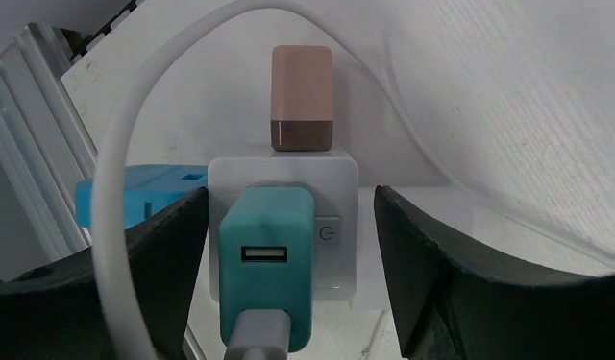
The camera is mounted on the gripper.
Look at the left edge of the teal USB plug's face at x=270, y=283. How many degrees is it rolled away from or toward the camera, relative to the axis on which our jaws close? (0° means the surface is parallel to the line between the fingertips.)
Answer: toward the camera by 4 degrees
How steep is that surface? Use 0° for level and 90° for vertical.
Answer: 25 degrees
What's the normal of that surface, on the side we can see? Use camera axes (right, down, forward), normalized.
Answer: [0.06, 0.06, -1.00]
